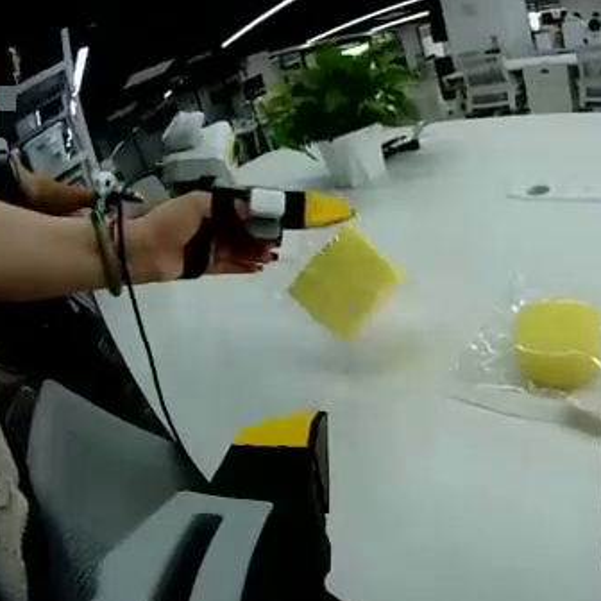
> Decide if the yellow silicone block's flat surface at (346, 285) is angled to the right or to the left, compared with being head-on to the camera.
To the left
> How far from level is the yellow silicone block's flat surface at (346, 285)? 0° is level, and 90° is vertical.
58 deg
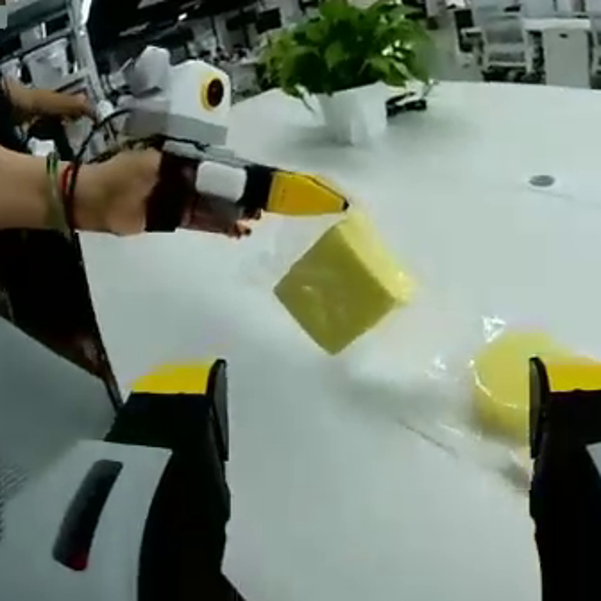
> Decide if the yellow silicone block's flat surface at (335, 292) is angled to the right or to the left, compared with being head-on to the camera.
To the left
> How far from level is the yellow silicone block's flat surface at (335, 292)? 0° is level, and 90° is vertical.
59 deg
